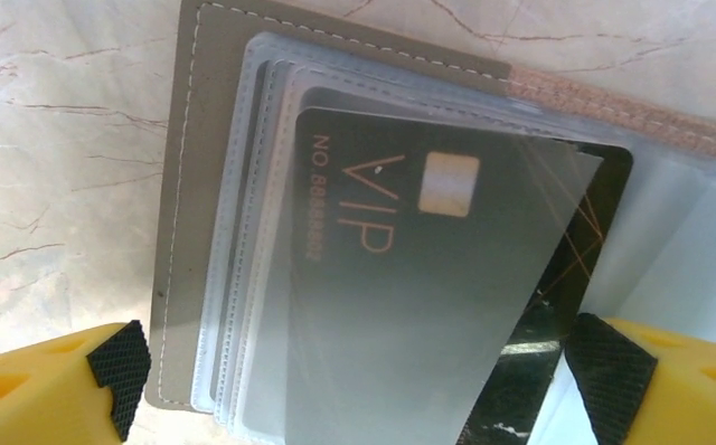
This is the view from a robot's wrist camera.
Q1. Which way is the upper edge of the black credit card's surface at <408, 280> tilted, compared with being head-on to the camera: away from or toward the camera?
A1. toward

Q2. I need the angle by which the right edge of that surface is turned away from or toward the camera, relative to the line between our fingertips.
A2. 3° toward

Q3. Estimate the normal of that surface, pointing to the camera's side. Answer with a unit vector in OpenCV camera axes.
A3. [-0.05, 0.40, -0.91]

